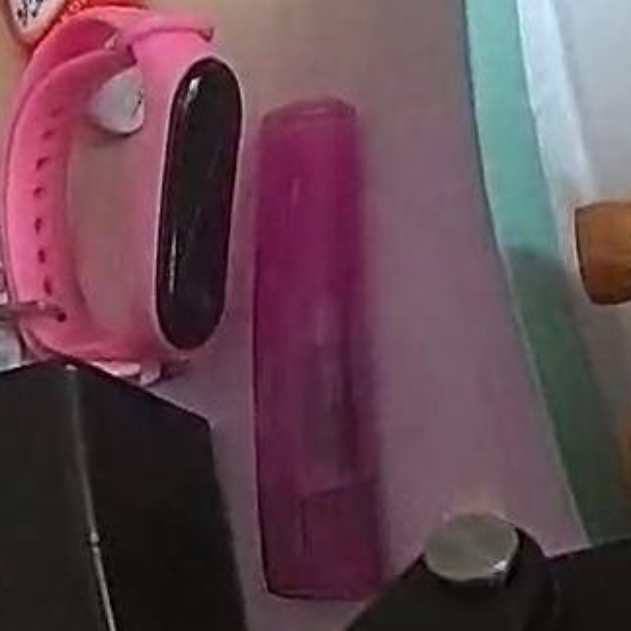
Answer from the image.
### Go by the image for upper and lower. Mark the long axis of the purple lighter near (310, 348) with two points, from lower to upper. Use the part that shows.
(329, 599) and (315, 96)

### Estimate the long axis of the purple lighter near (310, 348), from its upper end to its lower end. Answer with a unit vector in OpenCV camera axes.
[-0.03, 0.93, -0.36]

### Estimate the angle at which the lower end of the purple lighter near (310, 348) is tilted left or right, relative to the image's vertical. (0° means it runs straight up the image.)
2° right

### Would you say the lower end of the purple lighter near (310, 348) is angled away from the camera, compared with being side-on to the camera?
no

